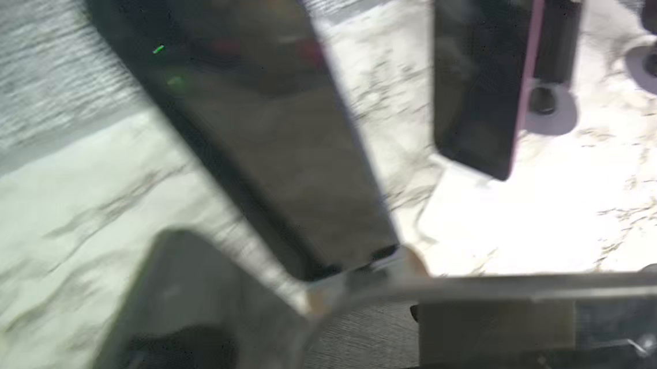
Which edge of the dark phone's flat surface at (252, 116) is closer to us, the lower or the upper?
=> upper
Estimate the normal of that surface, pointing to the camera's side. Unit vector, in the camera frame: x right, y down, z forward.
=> [0.18, 0.63, -0.76]
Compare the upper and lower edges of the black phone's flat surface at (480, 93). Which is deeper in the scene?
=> lower
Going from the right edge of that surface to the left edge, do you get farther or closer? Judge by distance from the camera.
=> farther
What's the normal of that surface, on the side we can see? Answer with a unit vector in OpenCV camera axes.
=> [-0.56, 0.50, -0.66]
